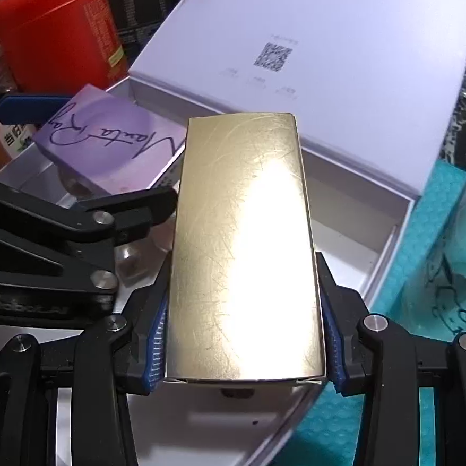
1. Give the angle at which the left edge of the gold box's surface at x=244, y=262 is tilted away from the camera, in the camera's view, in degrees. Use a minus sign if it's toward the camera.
4
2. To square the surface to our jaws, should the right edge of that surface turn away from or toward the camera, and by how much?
Turn it away from the camera by 4°.
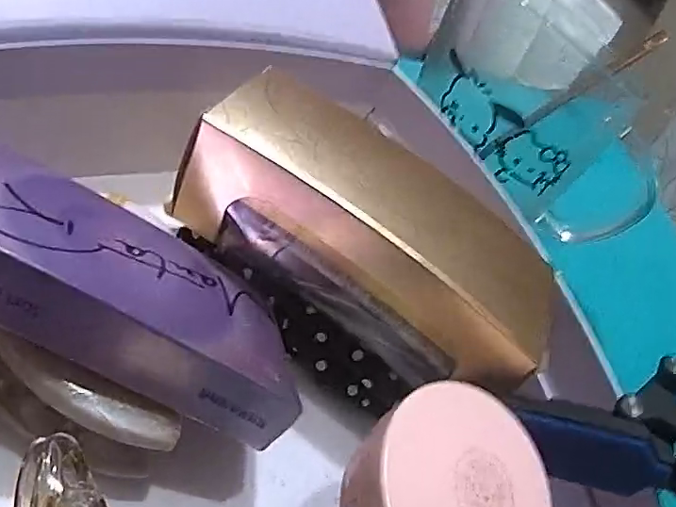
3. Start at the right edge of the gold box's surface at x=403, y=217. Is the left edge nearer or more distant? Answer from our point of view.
Nearer.
